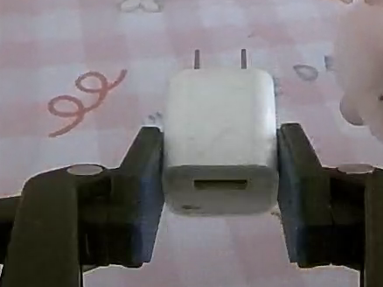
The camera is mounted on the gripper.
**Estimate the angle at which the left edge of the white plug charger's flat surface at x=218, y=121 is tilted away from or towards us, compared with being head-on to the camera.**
away by 4 deg

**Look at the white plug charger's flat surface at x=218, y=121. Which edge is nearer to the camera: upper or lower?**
lower

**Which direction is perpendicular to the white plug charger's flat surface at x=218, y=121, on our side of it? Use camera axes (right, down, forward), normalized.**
x=-0.08, y=-0.64, z=-0.76

